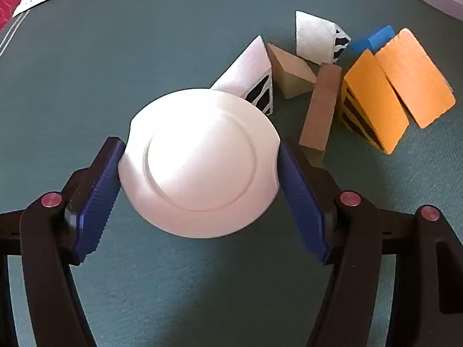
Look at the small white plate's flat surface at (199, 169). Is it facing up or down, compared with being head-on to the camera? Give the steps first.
Normal (right, down, forward): (0.09, -0.28, -0.95)
Result: Up.

